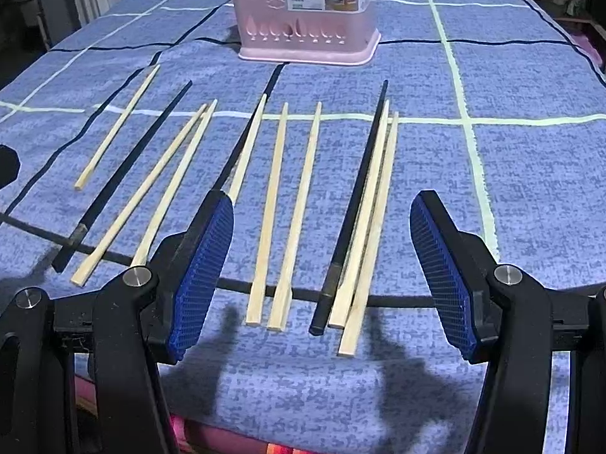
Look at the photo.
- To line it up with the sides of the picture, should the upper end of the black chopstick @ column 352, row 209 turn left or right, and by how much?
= Turn it 16° left
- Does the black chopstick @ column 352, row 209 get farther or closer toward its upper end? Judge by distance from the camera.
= Farther
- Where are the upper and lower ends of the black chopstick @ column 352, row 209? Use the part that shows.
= column 386, row 80 and column 314, row 335
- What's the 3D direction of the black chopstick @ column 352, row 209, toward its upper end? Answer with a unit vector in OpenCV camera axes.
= [0.29, -0.75, 0.60]
